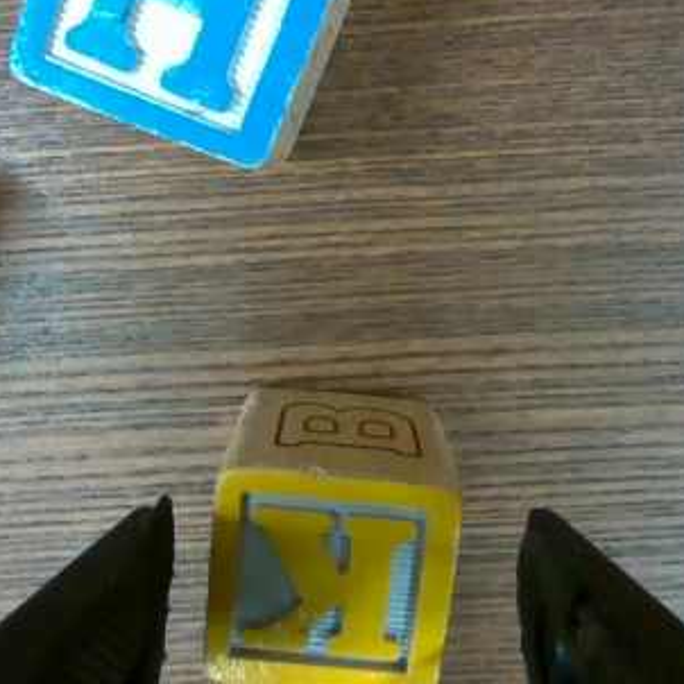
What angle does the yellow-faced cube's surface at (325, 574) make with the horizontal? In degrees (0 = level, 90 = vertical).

3 deg

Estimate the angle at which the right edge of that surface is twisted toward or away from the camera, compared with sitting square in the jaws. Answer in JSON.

{"direction": "away", "degrees": 1}

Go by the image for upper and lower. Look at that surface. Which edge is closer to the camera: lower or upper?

The upper edge

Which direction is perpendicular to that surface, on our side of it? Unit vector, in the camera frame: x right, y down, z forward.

(0.01, 0.19, -0.98)

